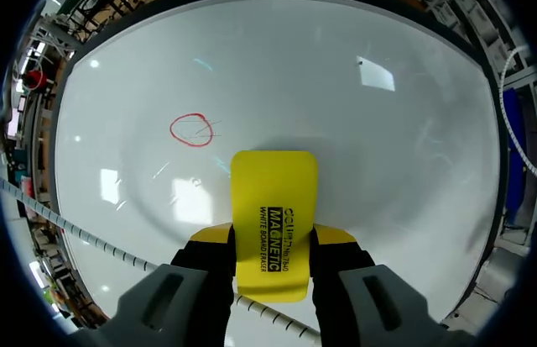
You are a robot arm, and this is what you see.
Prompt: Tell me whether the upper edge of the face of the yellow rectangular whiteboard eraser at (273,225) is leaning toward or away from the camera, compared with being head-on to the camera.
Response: Toward

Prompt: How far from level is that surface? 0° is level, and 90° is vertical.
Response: 3°

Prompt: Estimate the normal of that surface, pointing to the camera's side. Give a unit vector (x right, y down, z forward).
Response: [-0.01, 0.11, -0.99]

